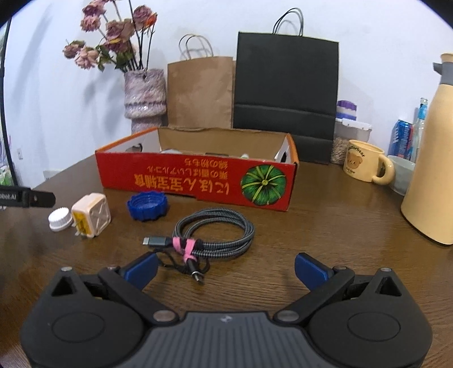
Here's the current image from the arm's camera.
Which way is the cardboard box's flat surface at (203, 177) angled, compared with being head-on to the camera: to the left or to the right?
left

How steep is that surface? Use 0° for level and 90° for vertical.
87 degrees

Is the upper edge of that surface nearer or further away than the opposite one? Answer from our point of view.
nearer

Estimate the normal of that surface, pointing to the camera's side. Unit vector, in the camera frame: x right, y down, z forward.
[-0.22, 0.45, -0.87]

